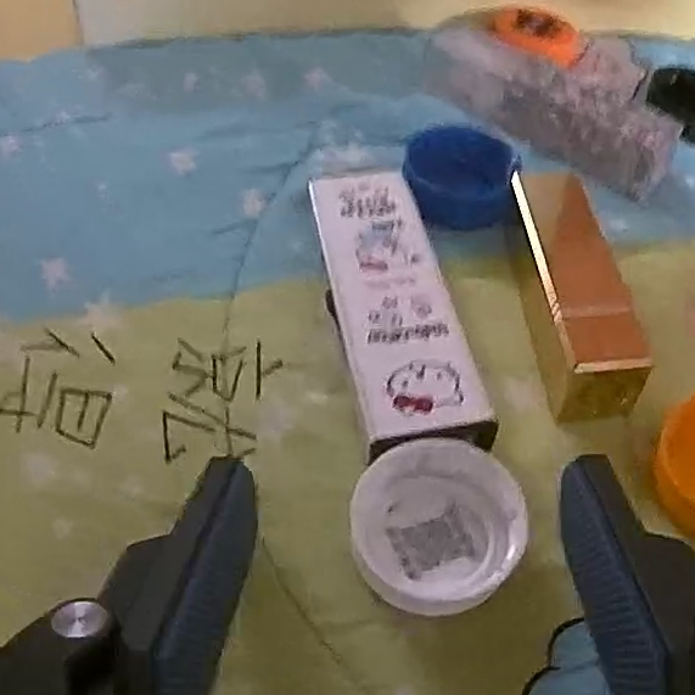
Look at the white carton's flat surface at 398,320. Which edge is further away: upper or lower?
Upper.
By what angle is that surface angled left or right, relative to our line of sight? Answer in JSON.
{"direction": "right", "degrees": 4}
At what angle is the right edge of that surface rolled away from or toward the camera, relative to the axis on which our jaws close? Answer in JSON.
{"direction": "away", "degrees": 3}
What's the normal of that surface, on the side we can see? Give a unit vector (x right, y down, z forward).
(0.00, -0.62, -0.78)
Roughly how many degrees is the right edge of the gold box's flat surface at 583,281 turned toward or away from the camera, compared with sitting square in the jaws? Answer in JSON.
{"direction": "none", "degrees": 0}
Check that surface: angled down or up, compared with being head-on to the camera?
Up.
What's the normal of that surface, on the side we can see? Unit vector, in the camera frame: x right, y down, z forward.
(-0.05, -0.60, -0.80)
